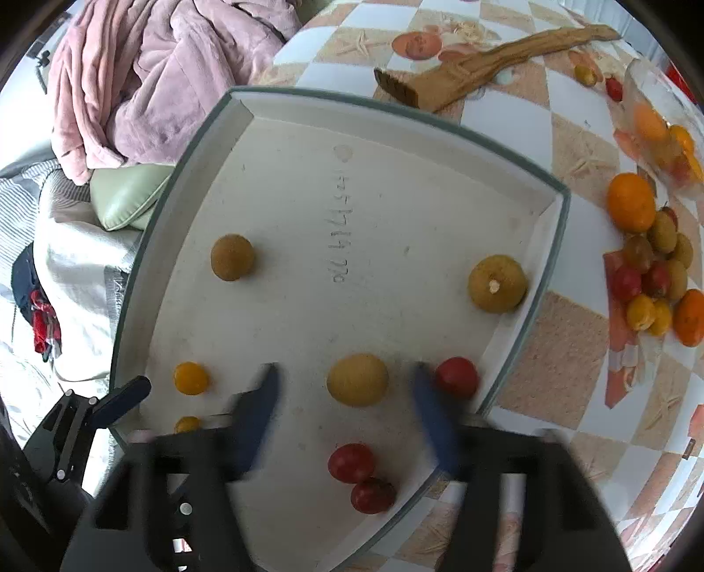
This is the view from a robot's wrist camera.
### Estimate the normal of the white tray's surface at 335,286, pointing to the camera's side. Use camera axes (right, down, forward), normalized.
[-0.21, -0.10, -0.97]

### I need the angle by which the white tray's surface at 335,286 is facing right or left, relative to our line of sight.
16 degrees left

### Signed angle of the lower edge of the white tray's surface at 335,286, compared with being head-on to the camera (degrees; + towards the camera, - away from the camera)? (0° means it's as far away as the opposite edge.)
6

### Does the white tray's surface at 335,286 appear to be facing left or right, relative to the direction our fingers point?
Left

